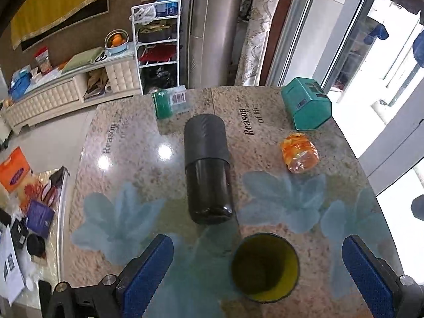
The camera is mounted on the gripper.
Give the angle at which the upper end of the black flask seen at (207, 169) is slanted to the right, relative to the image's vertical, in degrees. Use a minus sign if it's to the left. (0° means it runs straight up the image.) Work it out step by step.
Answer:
Ends: upper (204, 113); lower (213, 224)
Result: -5
